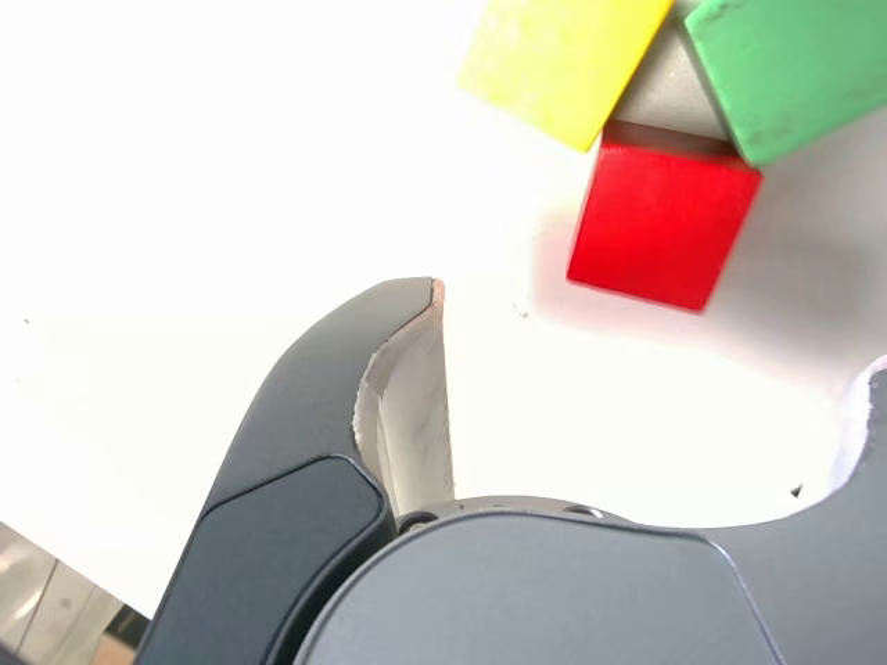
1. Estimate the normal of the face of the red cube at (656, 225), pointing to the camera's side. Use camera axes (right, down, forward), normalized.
[-0.27, 0.50, -0.83]
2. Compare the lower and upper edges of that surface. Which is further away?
lower
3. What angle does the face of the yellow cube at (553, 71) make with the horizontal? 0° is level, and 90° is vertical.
1 degree
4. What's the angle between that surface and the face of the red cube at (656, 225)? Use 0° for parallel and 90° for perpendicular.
1 degree
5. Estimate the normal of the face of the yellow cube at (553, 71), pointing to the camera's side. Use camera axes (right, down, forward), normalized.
[-0.28, 0.48, -0.83]
